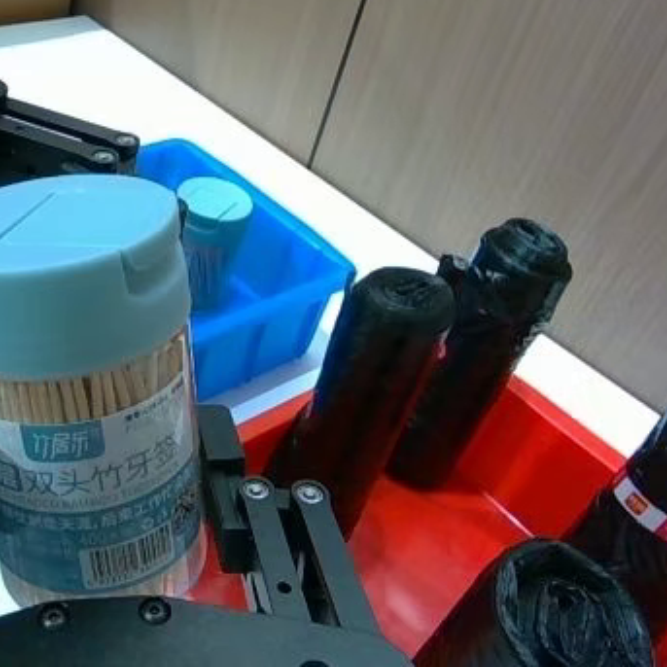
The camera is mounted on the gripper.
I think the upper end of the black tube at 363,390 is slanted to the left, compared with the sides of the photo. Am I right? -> no
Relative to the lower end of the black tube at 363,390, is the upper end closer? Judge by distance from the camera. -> yes
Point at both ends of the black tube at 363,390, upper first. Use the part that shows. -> 420,270 and 305,512
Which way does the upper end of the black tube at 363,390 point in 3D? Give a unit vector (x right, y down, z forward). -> [0.32, -0.75, -0.58]
